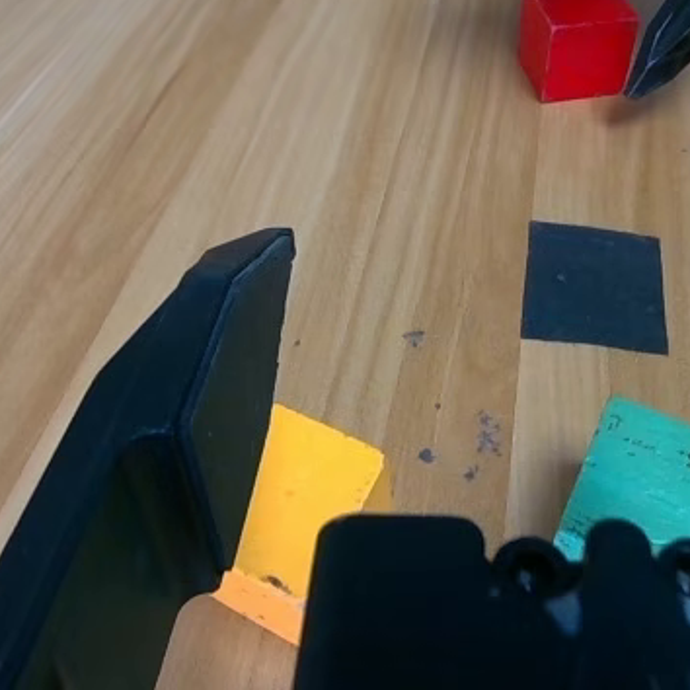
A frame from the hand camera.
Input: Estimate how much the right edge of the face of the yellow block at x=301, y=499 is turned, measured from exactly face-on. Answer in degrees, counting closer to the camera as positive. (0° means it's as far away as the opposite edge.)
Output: 6
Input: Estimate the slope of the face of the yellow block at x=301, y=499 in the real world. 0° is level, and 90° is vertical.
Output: 2 degrees
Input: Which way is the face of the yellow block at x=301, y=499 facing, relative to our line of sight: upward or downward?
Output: upward
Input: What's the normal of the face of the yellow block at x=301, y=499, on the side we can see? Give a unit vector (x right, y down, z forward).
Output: (-0.05, -0.56, -0.82)
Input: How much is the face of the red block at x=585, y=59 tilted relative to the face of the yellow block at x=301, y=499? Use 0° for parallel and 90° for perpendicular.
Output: 87 degrees
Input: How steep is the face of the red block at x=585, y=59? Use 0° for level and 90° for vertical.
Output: 87 degrees
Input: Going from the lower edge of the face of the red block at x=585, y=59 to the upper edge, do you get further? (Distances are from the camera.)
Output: nope
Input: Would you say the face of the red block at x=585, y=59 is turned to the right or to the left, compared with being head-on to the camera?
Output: to the right
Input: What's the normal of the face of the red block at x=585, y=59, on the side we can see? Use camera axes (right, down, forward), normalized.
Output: (0.14, 0.78, -0.61)
